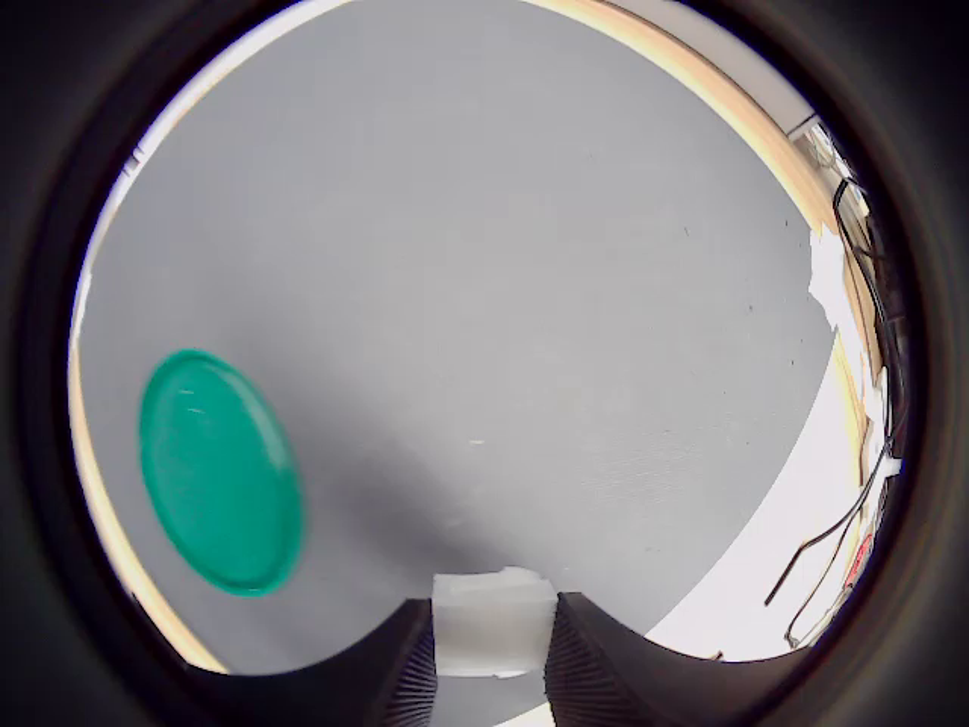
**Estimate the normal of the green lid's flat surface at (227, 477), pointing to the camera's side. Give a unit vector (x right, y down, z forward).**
[0.03, -0.08, -1.00]

